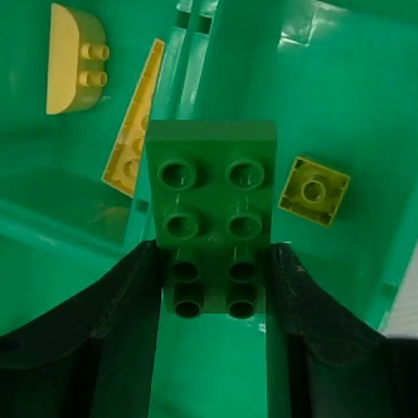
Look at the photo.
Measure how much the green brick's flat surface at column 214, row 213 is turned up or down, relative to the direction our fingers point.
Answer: 16 degrees up
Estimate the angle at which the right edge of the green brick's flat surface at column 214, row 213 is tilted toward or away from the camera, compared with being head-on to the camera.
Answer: 3 degrees toward
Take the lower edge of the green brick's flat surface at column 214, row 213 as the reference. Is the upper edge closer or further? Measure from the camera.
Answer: Closer
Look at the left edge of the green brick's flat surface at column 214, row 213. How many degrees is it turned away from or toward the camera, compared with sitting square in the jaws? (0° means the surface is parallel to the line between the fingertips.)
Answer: 1 degree away
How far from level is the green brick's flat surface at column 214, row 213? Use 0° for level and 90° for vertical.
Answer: 26 degrees
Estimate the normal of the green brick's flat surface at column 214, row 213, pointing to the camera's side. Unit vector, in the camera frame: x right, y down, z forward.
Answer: x=-0.05, y=0.58, z=-0.81
